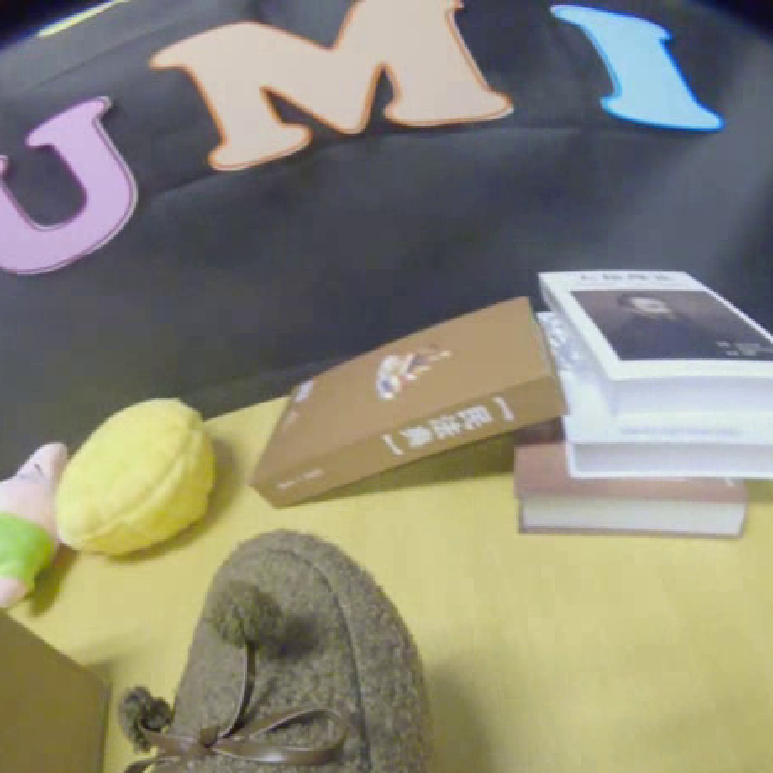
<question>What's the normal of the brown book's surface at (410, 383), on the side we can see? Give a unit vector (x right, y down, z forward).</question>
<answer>(-0.51, -0.76, -0.41)</answer>
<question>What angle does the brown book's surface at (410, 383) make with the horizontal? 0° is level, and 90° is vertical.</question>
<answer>17°.</answer>
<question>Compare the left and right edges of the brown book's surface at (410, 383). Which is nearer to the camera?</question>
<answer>Right.</answer>
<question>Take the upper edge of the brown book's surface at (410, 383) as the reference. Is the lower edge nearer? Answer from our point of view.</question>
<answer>Yes.</answer>
